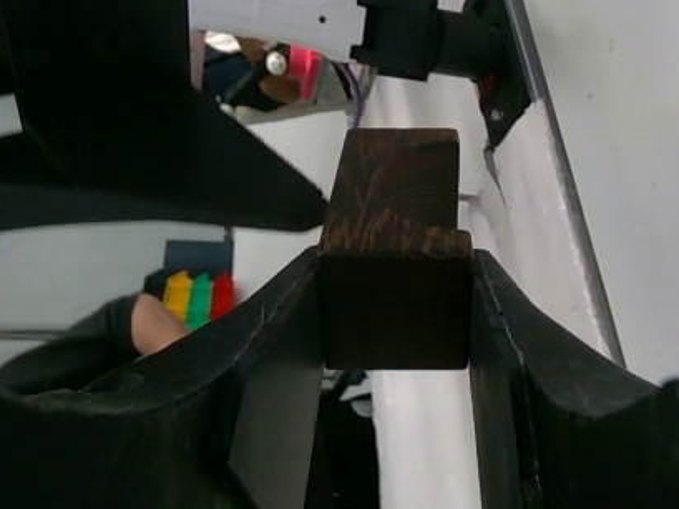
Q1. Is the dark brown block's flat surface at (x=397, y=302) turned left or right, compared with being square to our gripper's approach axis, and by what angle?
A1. 0 deg

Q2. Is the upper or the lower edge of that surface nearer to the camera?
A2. Upper

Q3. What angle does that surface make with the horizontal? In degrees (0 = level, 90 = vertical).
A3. 76 deg

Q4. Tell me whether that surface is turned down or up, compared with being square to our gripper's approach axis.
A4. Up

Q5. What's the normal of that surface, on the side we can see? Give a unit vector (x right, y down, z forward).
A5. x=-0.12, y=0.57, z=-0.81

